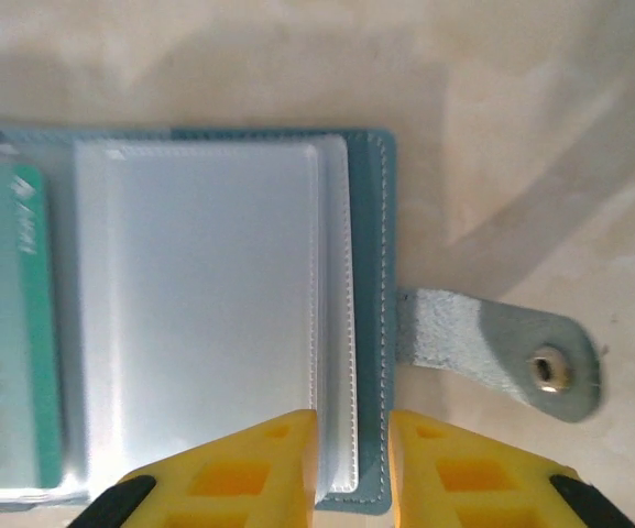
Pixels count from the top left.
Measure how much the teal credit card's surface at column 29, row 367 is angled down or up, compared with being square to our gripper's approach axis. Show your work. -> Normal (right, down, forward): [-0.07, 0.07, -1.00]
Fingers: [0.07, -0.43, 0.90]
Result: up by 21°
